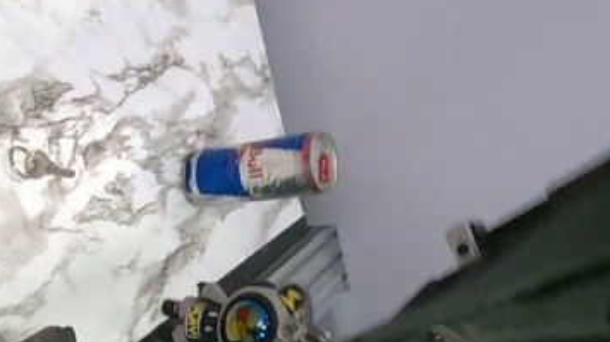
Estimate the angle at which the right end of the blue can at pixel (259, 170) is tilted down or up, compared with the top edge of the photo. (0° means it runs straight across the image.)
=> 6° up.
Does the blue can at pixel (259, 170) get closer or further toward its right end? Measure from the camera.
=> Closer.
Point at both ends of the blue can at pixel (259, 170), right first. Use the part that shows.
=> (337, 162) and (182, 178)
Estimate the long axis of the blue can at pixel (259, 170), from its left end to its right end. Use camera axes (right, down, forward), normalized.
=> [0.89, -0.08, -0.45]
